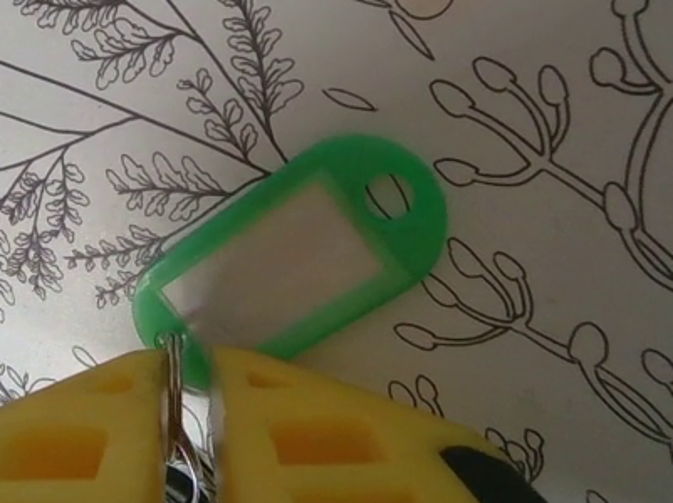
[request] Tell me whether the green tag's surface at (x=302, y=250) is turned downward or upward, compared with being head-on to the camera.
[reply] Downward
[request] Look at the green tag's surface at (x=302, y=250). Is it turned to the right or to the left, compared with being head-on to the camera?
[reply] To the left
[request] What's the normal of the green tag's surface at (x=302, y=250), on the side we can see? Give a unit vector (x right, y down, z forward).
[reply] [-0.14, 0.35, -0.92]
